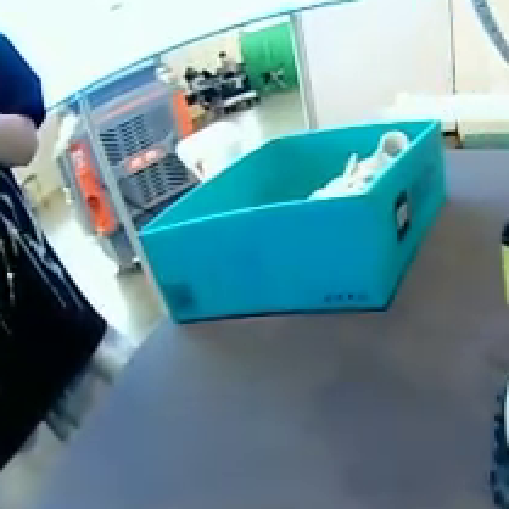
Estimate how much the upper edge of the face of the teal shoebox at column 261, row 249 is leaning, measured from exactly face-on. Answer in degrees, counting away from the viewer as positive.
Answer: -32
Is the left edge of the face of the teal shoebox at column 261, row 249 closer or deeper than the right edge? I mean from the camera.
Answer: Deeper.
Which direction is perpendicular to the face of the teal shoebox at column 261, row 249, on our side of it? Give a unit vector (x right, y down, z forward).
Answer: [-0.42, 0.49, -0.76]
